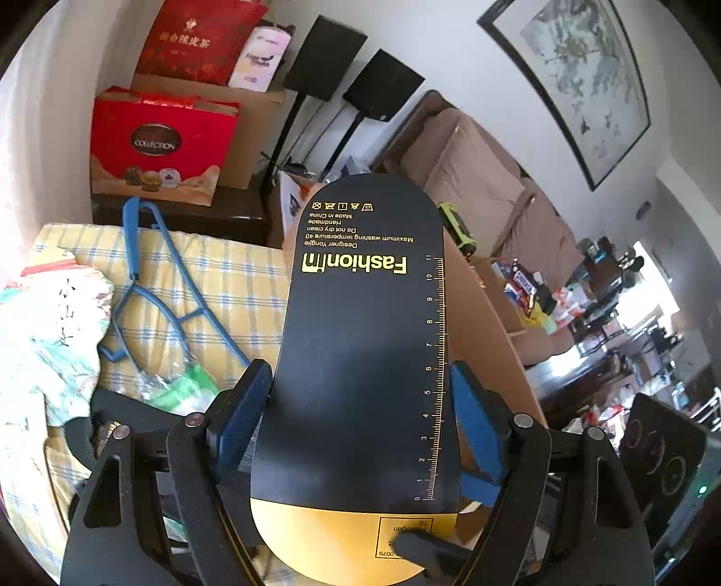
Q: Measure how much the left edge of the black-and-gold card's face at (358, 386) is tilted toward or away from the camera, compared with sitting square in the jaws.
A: 2 deg away from the camera
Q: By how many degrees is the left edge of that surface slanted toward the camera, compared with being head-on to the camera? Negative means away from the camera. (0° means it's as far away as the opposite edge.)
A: -1
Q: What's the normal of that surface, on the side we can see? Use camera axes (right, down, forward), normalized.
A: x=-0.02, y=-0.33, z=-0.94
